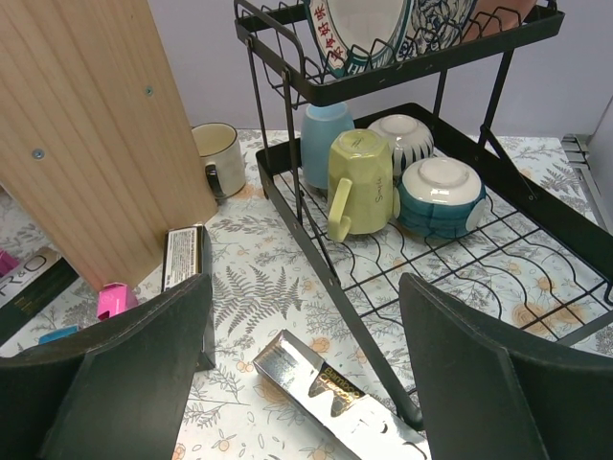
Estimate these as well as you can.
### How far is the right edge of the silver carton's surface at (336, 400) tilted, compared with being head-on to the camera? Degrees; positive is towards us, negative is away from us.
1

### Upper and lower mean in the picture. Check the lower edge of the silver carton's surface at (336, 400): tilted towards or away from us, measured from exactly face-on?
Towards us.

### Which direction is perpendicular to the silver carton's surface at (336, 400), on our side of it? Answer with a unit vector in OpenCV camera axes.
(-0.08, -0.69, -0.72)

